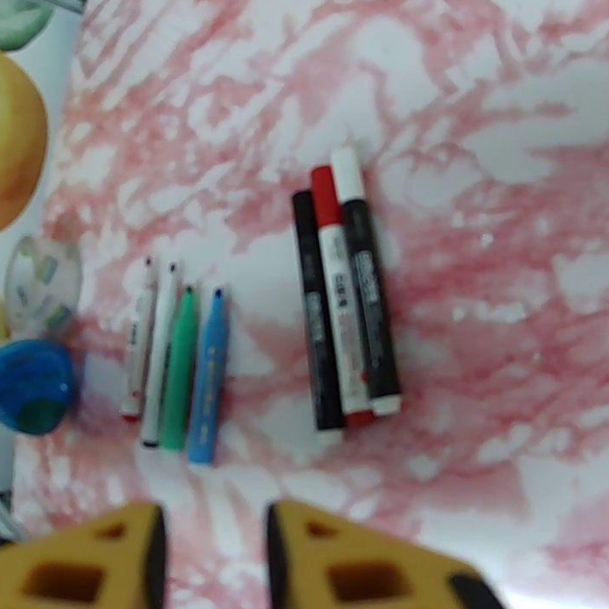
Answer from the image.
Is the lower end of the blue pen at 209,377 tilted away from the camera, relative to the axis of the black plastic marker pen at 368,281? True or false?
True
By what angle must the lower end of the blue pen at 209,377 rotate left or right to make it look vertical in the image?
Turn it right by 7°
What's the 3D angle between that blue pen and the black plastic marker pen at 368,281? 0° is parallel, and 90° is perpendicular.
19°
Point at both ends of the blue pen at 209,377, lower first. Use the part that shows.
198,464 and 220,289
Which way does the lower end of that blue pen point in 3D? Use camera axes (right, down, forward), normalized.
x=-0.11, y=0.99, z=-0.05
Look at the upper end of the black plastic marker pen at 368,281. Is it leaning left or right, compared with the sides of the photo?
Left
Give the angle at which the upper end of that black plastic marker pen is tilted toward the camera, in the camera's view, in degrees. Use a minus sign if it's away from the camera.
-18
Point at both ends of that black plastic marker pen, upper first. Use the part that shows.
343,148 and 388,414
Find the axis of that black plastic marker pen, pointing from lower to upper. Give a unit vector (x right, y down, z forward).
x=-0.13, y=-0.95, z=0.28
